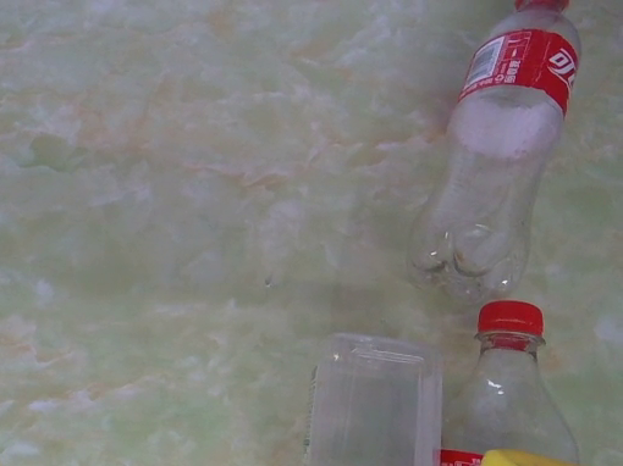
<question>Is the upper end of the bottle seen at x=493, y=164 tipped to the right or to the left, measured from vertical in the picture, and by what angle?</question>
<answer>to the right by 18 degrees</answer>
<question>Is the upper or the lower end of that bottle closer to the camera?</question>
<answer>the lower end</answer>
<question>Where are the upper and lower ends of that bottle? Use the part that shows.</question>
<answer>x=546, y=0 and x=451, y=299</answer>
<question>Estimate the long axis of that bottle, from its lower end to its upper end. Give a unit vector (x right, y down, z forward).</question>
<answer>x=0.34, y=-0.86, z=0.39</answer>
